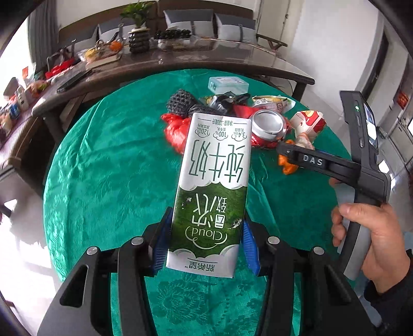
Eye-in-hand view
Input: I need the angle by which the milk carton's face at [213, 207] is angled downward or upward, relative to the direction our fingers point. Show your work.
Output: Normal (right, down, forward): x=-0.01, y=-0.28, z=-0.96
Fingers: x=-0.01, y=-0.23, z=0.97
Result: Upward by 29°
